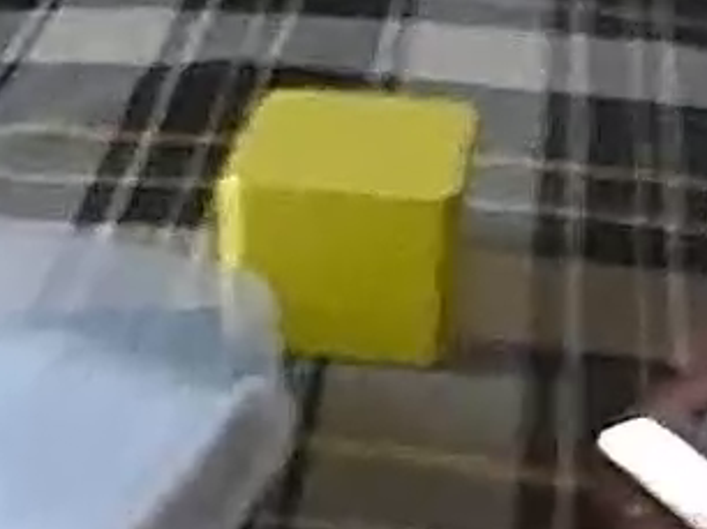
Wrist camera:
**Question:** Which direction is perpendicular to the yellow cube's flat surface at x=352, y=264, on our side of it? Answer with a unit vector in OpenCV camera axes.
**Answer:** (-0.15, 0.49, -0.86)

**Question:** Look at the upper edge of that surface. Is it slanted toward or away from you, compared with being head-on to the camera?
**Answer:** Toward.

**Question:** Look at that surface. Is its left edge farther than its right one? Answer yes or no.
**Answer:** Yes.

